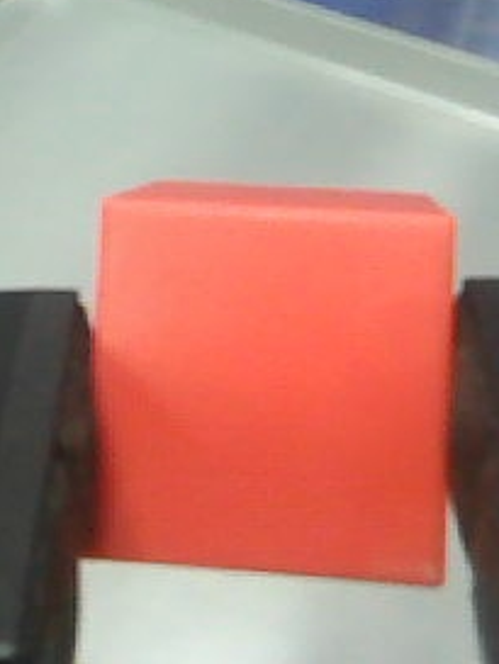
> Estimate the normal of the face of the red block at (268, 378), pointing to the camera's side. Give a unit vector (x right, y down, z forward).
[-0.08, 0.24, -0.97]
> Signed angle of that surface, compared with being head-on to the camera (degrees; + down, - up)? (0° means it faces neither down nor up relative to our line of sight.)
16
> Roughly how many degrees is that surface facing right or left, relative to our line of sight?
4 degrees left
